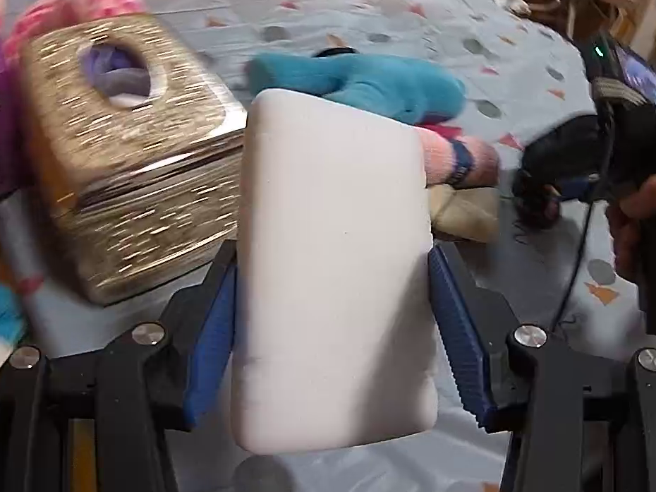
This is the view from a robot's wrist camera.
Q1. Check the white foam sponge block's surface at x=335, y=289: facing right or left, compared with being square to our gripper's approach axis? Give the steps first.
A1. Normal (right, down, forward): [0.30, -0.15, -0.94]
Fingers: [0.01, -0.50, 0.87]
Result: Right

